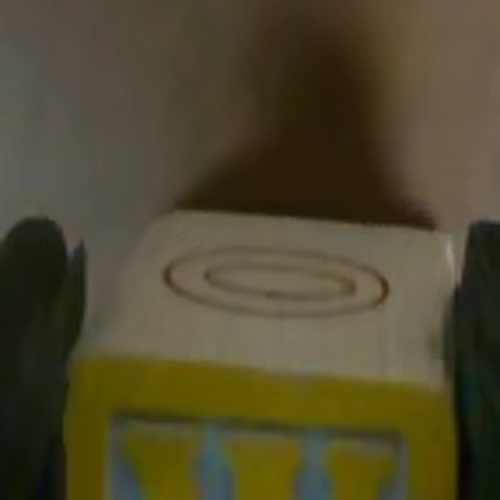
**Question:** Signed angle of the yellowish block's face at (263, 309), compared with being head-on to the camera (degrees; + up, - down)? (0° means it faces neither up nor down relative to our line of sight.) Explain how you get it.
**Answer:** Normal (right, down, forward): x=0.02, y=-0.96, z=-0.28
Result: 71

